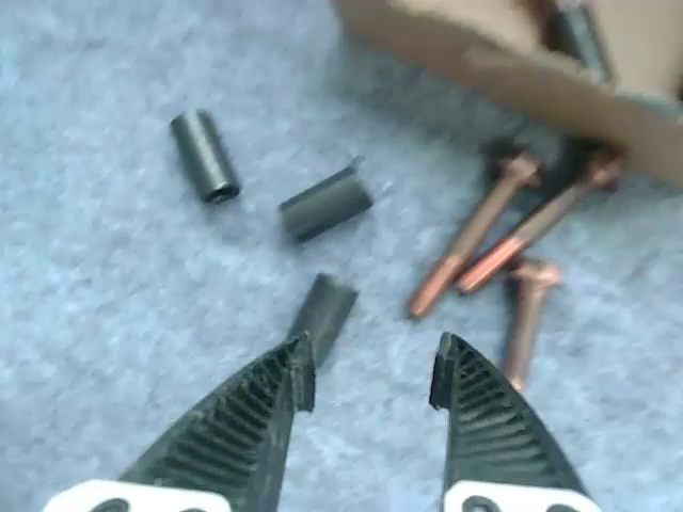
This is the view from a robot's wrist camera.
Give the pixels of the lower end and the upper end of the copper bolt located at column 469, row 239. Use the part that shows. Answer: column 412, row 316 and column 530, row 155
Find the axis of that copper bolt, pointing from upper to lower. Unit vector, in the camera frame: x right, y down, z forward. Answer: x=-0.57, y=0.81, z=0.12
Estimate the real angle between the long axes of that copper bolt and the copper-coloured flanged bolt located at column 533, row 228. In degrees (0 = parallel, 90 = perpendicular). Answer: 14°.
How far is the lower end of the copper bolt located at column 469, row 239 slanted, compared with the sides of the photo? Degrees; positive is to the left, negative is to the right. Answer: 36
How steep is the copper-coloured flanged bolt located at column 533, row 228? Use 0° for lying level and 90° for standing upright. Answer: 5°.
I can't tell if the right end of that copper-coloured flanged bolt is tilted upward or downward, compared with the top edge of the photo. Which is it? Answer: Upward.
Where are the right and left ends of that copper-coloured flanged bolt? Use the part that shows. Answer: column 617, row 159 and column 459, row 289
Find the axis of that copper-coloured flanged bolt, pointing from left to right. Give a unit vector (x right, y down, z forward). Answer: x=0.75, y=-0.65, z=-0.14
